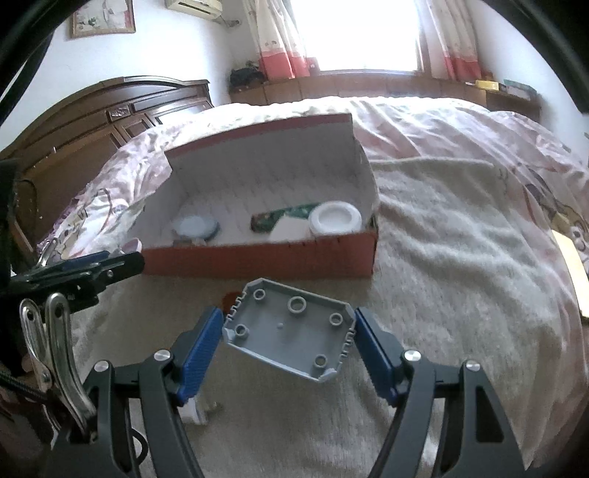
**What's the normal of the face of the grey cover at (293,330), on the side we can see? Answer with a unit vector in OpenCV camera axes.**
[-0.16, -0.63, -0.76]

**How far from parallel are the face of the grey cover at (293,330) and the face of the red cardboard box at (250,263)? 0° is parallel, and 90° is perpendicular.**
87°

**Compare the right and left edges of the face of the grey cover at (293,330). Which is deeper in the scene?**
The left edge

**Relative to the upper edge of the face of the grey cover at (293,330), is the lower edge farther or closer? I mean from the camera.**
Closer

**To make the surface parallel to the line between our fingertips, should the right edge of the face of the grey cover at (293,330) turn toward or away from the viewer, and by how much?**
Turn it 12° away from the viewer

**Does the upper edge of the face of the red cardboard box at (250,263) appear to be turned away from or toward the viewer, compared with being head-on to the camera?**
Toward the viewer

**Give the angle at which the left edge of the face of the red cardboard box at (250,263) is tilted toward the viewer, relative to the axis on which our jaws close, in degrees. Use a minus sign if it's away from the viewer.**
-8

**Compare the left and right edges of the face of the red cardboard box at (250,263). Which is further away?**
The left edge

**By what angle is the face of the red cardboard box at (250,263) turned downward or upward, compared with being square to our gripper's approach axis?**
37° downward

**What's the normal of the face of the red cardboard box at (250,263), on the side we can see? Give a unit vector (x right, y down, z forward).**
[-0.11, 0.75, -0.66]

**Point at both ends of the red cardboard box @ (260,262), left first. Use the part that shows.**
(143,265) and (378,257)

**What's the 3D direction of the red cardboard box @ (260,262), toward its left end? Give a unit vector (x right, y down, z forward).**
[-0.97, 0.06, 0.22]

